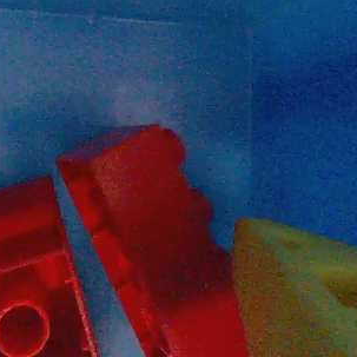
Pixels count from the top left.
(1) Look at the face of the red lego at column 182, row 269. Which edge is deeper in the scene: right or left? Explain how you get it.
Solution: Normal (right, down, forward): [0.33, -0.01, -0.95]
Result: the right edge
